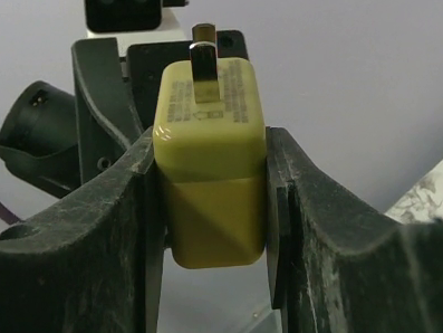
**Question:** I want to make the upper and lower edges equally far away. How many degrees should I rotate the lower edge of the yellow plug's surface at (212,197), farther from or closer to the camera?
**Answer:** turn it closer to the camera by 36 deg

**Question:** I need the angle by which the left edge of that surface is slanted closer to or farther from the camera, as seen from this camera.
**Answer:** farther by 1 deg

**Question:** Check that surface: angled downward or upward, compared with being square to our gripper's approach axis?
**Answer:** up

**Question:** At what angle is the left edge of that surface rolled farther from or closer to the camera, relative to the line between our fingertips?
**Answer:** closer by 1 deg

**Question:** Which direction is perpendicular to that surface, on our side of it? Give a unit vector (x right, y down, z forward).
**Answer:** x=0.00, y=0.54, z=-0.84

